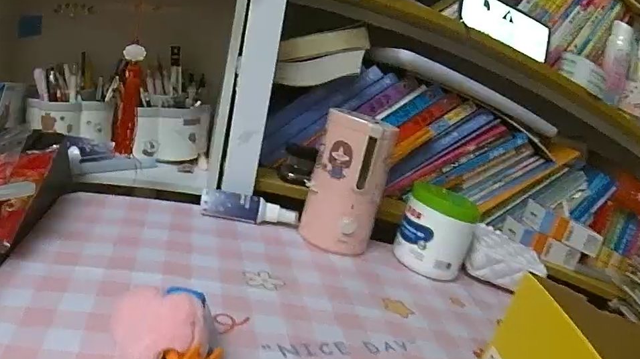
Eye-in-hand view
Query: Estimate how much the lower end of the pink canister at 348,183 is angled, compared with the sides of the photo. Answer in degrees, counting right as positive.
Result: -14
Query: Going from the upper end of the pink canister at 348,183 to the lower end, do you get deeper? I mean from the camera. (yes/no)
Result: yes
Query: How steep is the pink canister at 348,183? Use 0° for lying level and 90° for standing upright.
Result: 89°
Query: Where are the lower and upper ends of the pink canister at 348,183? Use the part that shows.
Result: 330,252 and 364,115
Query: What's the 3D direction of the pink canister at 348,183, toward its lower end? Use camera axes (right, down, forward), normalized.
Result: x=-0.23, y=0.94, z=0.24
